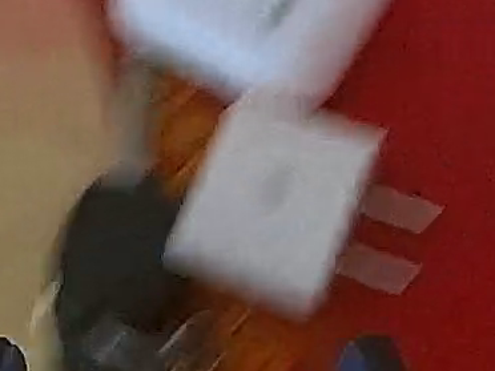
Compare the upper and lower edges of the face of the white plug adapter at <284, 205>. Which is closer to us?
Lower

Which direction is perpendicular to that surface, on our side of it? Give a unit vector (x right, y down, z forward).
(-0.17, -0.27, -0.95)

